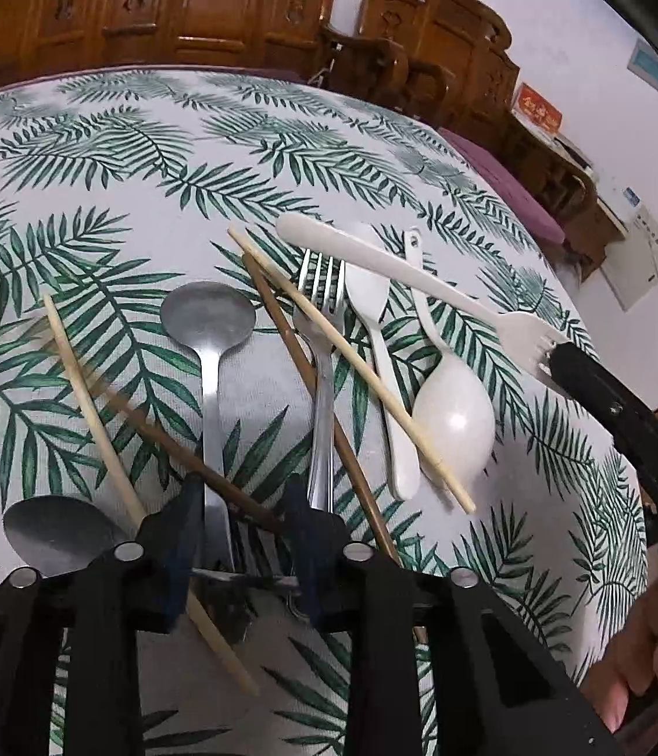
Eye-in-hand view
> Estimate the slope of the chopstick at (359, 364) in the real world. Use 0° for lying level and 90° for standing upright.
3 deg
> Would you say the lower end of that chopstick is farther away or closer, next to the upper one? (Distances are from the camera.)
closer
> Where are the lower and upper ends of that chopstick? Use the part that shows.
(473, 512) and (228, 228)
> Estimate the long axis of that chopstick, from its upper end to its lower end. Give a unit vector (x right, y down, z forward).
[0.63, 0.75, -0.21]
